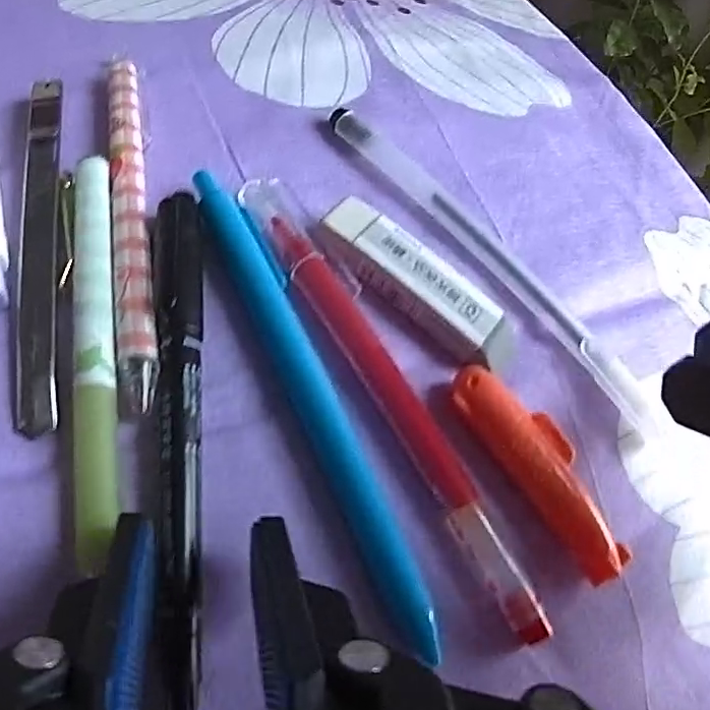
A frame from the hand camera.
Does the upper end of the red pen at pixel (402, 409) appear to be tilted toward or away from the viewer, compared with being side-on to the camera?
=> Away
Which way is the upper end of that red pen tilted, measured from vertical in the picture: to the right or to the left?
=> Left
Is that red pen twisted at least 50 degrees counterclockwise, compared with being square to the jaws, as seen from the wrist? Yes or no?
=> No
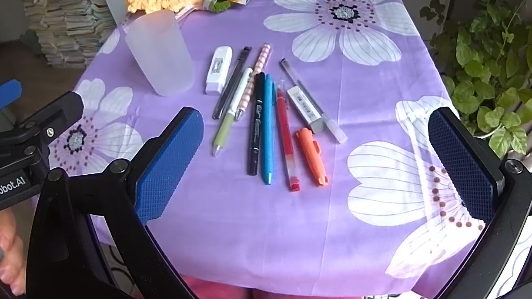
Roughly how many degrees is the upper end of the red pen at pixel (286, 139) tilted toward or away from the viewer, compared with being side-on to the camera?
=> 30 degrees away
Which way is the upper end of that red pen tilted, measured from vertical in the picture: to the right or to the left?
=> Left
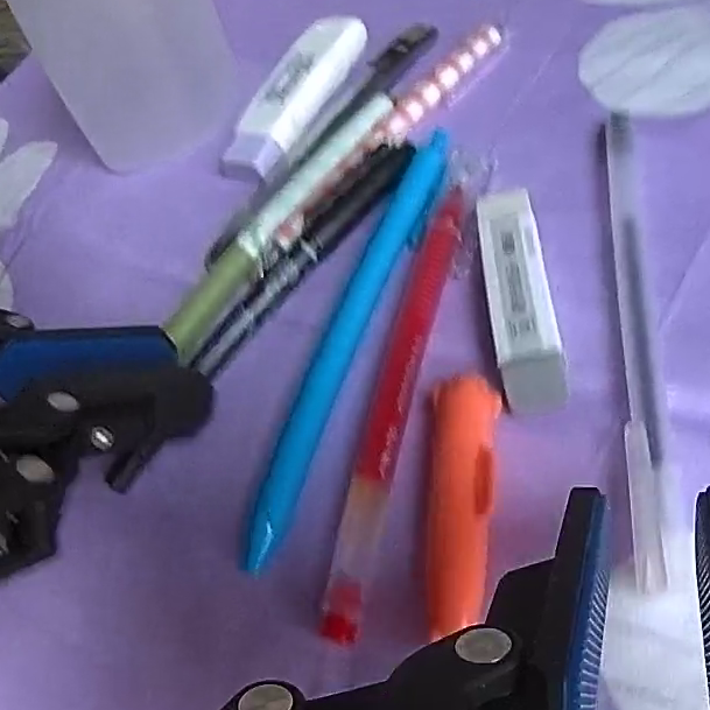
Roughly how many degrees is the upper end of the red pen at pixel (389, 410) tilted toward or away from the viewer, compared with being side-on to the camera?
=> 24 degrees away
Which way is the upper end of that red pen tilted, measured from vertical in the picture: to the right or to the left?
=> Right
